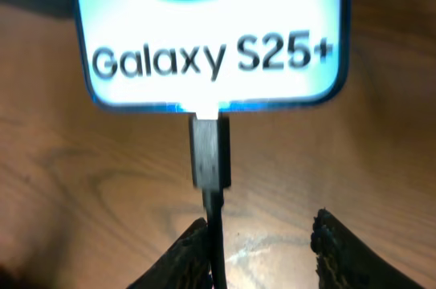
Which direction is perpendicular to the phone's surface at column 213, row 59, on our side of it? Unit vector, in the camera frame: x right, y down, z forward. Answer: x=-0.28, y=0.24, z=-0.93
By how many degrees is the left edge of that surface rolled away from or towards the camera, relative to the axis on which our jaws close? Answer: 8 degrees away from the camera.
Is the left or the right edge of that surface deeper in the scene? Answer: The left edge.
